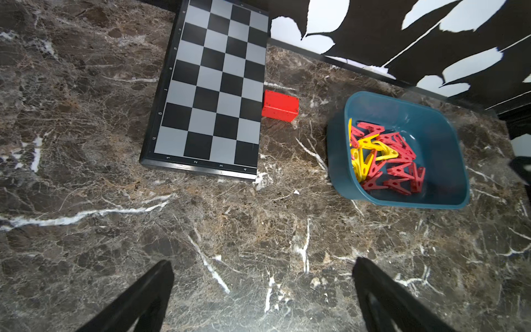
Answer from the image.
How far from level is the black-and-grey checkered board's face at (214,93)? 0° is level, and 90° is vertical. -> 0 deg
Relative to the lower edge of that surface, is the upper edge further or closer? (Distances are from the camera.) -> further
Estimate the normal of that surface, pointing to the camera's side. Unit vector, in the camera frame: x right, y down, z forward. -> [0.30, -0.23, -0.92]
